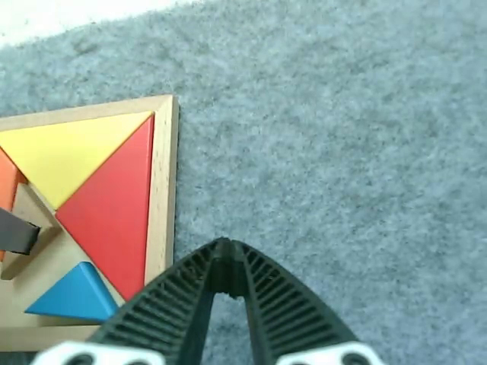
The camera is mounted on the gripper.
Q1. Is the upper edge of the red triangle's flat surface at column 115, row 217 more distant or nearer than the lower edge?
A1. More distant

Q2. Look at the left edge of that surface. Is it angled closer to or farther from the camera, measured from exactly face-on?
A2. Farther

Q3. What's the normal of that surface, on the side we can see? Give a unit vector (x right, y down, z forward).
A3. [-0.20, -0.30, -0.93]

